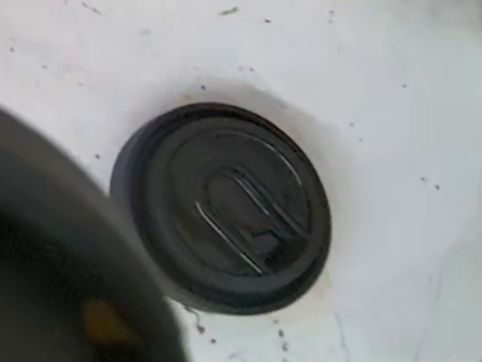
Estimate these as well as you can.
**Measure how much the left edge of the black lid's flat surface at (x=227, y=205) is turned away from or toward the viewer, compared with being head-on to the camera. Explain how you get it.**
Normal (right, down, forward): [0.33, -0.14, -0.93]
Result: toward the viewer by 18°

